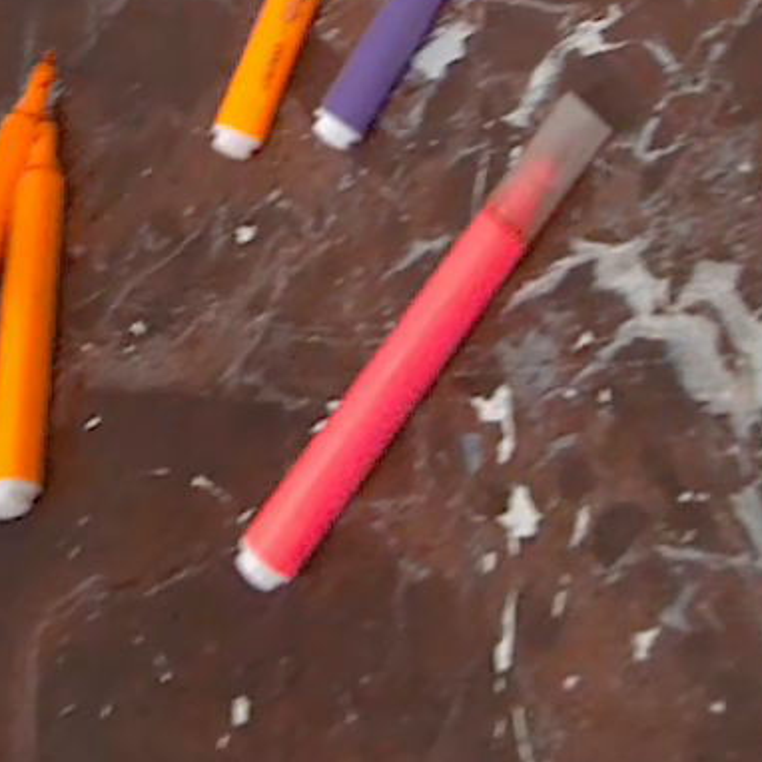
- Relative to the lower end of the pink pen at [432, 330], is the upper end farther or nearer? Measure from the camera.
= nearer
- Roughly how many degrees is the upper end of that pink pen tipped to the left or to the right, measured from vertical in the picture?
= 36 deg right
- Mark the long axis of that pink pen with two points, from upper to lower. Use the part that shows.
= [591, 110] and [249, 582]
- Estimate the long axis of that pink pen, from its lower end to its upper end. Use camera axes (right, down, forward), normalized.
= (0.63, -0.75, -0.19)
